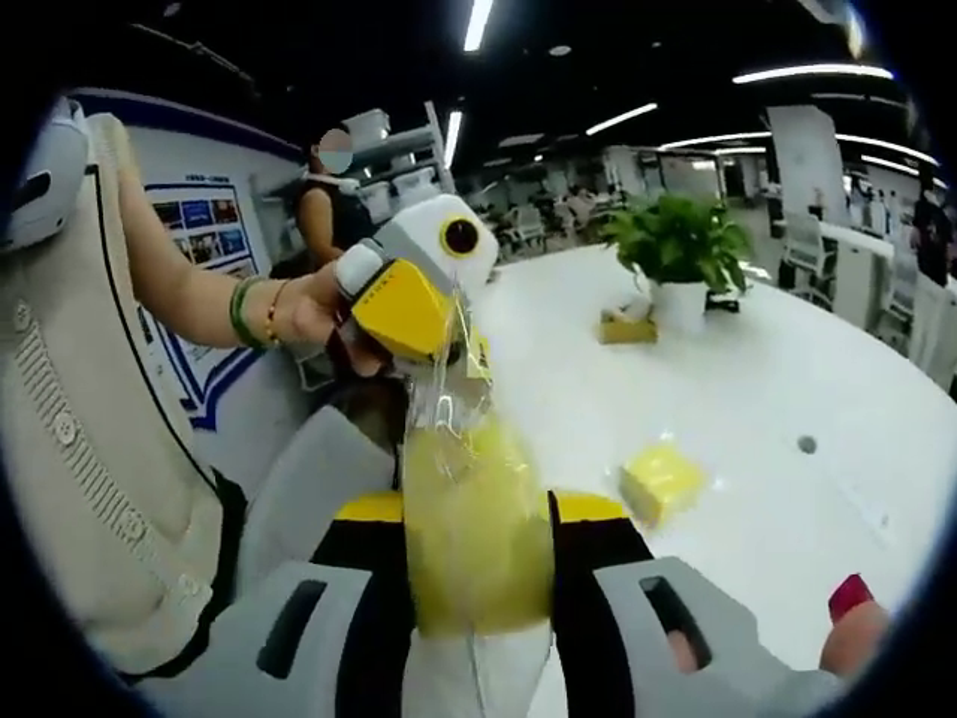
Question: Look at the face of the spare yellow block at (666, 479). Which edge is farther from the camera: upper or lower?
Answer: Upper

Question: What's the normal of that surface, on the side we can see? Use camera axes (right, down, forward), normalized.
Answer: (-0.21, -0.88, -0.42)

